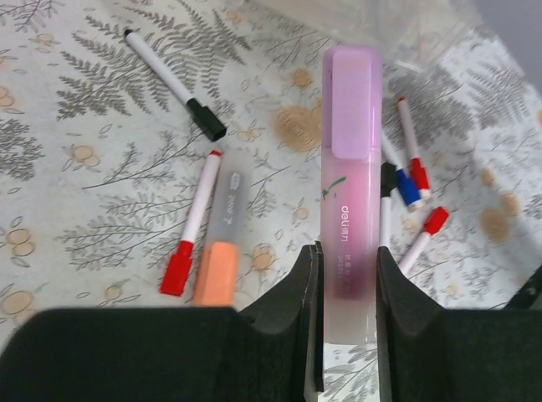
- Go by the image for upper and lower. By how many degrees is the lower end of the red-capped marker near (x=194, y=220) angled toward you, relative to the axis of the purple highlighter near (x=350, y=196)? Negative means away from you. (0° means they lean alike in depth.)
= 30
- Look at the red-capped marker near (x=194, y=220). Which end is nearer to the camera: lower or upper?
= Lower
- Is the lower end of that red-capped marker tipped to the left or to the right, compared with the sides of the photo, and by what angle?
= 18 deg left
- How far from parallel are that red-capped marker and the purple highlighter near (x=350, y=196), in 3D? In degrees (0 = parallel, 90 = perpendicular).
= 35 deg
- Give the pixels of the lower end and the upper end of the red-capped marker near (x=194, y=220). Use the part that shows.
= (x=170, y=294) and (x=217, y=150)
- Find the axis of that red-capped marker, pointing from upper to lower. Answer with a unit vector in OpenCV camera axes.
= [-0.18, 0.86, -0.47]
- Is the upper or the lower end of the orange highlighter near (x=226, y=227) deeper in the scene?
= Upper
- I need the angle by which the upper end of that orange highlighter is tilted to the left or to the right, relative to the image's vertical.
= 9 deg right
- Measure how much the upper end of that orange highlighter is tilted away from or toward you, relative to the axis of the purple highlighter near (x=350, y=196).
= 32 deg away
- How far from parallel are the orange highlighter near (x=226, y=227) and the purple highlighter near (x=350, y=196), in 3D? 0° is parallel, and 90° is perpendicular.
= 33 deg
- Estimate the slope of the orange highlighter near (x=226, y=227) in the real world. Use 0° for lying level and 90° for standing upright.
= 5 deg
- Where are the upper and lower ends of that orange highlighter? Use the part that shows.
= (x=238, y=151) and (x=213, y=306)
